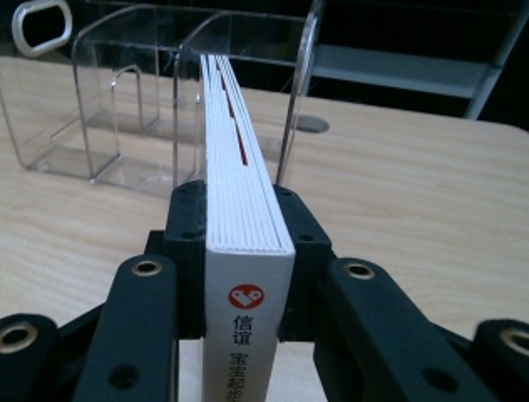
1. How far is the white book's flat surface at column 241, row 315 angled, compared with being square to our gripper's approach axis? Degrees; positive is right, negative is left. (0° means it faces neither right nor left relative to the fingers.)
0
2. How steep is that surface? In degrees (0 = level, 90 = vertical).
81°
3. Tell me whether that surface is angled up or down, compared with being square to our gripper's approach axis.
down
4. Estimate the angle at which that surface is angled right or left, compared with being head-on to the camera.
8° right
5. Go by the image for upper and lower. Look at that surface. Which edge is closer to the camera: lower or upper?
the upper edge
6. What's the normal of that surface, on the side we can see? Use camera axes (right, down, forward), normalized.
x=0.16, y=0.49, z=-0.86
